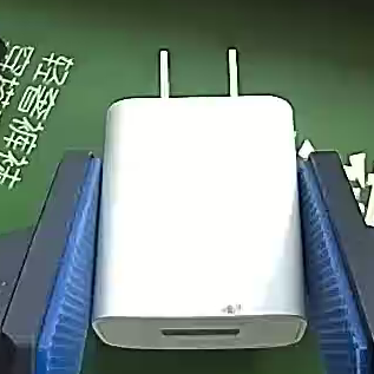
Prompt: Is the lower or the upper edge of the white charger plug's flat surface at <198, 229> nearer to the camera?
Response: lower

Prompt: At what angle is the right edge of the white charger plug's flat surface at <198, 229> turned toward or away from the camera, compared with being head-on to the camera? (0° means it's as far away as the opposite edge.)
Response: toward by 3°

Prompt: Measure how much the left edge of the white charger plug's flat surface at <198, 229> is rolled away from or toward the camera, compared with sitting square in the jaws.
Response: away by 4°

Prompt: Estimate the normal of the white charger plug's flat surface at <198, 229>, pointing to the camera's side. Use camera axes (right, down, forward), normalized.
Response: [-0.07, -0.36, -0.93]

